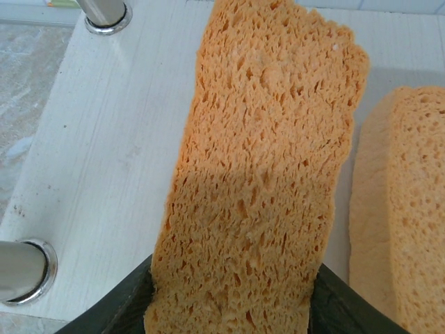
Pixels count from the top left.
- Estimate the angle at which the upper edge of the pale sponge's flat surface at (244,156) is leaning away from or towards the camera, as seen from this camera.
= 4 degrees away from the camera
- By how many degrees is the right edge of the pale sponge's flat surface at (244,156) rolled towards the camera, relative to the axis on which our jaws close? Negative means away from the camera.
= 3
